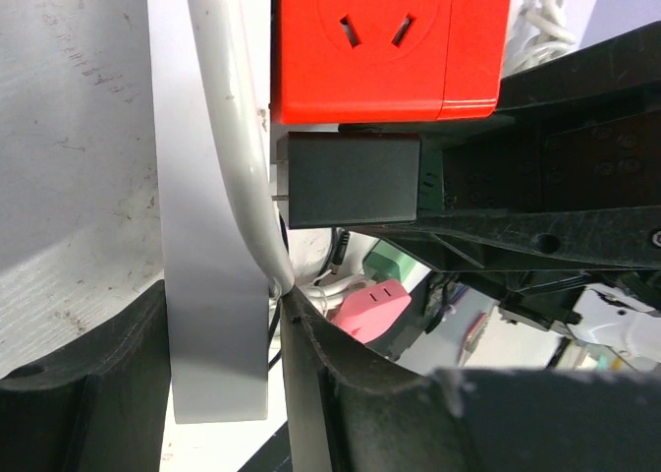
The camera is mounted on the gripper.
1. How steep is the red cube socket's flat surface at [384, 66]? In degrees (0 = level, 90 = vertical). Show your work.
Normal (right, down, forward): (0.17, 0.27, -0.95)
Up: (0.78, 0.41, -0.47)
Result: 47 degrees
